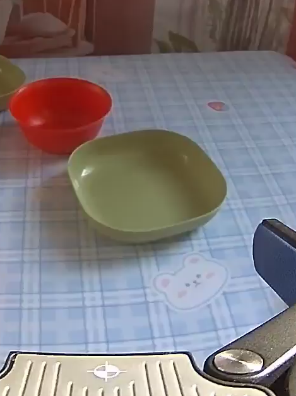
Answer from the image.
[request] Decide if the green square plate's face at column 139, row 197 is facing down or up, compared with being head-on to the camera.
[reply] up
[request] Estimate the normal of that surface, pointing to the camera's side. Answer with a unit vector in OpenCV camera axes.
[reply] x=0.09, y=-0.71, z=-0.70
